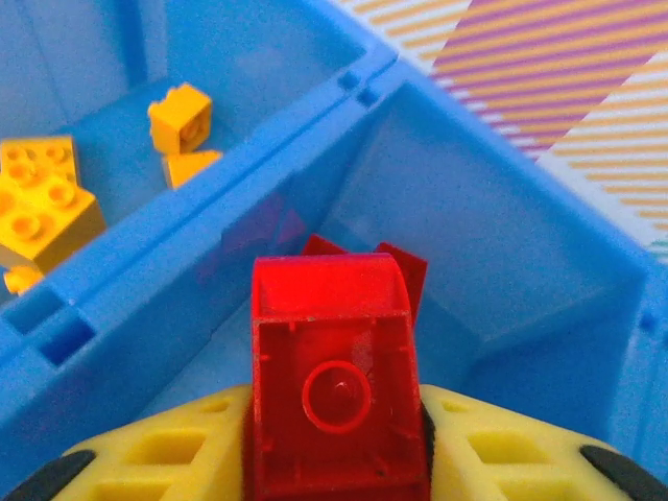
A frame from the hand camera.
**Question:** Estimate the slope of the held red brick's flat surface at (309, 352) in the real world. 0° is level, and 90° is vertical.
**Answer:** 18 degrees

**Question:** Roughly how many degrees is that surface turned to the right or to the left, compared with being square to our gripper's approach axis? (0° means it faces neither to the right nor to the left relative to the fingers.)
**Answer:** 10 degrees right

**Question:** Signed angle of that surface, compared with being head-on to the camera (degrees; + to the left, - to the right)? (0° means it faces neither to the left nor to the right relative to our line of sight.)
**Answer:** -4

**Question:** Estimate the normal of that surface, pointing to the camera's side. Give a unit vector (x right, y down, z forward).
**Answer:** x=0.13, y=-0.25, z=-0.96

